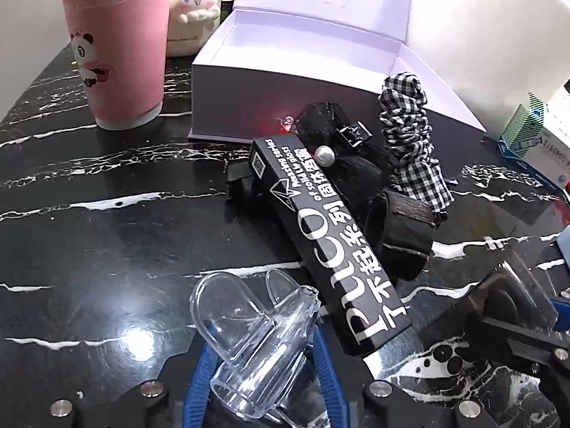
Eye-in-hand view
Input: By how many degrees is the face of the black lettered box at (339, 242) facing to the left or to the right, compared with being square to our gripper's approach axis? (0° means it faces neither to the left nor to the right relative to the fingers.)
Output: right by 11 degrees
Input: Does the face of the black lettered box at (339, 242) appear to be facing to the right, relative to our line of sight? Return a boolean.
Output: true
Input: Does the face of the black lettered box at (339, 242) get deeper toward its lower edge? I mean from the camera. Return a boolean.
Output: false
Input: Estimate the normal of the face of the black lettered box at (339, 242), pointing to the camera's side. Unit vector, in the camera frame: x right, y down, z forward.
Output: (0.22, -0.52, -0.83)
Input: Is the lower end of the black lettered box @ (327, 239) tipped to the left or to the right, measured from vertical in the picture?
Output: right
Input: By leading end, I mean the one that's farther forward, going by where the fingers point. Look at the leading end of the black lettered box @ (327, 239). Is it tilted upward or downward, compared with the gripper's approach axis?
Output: up
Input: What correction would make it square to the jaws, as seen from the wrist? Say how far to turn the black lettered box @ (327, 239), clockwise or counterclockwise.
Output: turn it CW by 29 degrees
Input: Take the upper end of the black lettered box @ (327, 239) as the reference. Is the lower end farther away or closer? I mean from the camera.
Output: closer
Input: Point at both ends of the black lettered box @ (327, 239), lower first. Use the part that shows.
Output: (382, 347) and (266, 134)
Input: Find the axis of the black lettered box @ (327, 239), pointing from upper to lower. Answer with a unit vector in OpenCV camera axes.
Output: (0.43, 0.81, -0.39)
